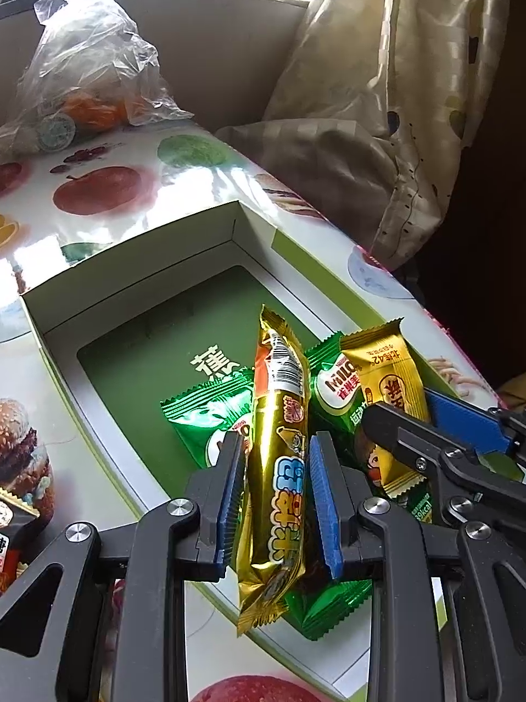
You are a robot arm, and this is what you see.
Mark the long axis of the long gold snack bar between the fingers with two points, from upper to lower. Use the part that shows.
<284, 308> and <262, 636>
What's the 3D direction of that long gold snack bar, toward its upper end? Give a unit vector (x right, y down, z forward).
[0.08, -0.81, 0.58]
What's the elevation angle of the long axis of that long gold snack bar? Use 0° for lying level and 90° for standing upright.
3 degrees
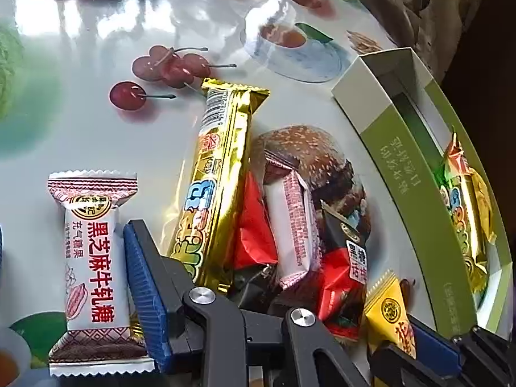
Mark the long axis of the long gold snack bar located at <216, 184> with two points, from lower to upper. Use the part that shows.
<190, 285> and <232, 81>
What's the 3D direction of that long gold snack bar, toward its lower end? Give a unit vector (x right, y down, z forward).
[-0.10, 0.84, -0.54]
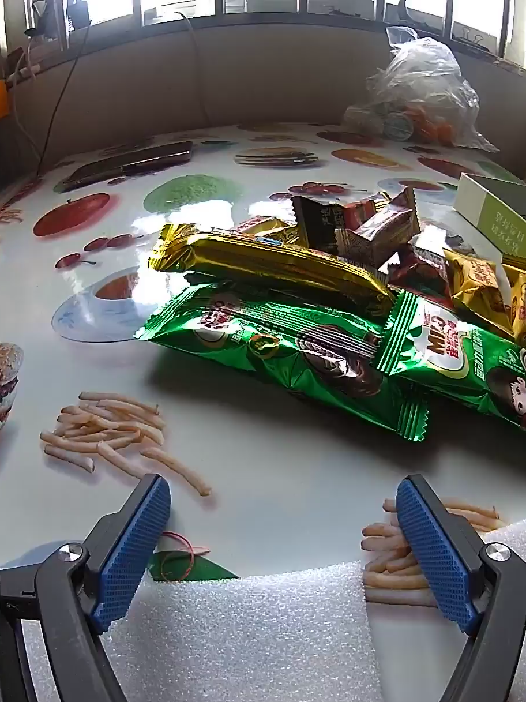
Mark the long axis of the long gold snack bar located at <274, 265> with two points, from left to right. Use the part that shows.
<154, 238> and <393, 301>
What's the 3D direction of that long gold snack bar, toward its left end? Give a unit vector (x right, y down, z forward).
[-0.96, -0.27, 0.06]
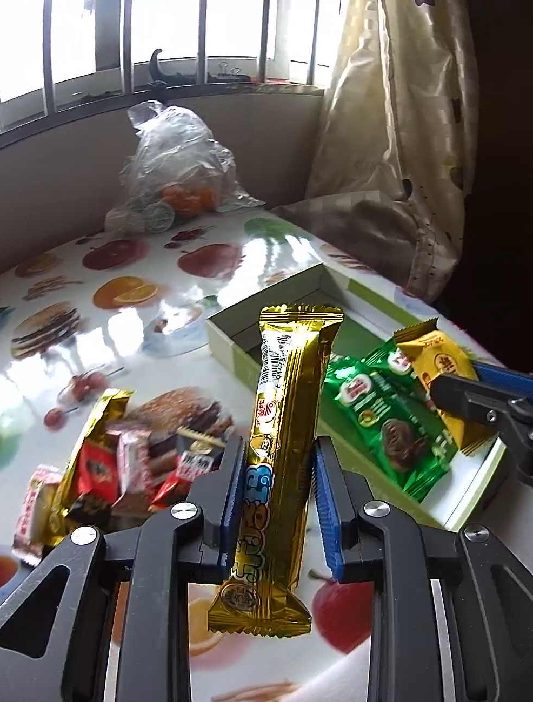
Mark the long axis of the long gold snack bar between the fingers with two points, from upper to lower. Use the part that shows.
<296, 303> and <258, 637>
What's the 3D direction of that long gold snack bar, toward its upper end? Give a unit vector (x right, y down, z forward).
[0.13, -0.86, 0.49]
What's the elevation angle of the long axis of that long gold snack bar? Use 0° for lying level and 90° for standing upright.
14 degrees
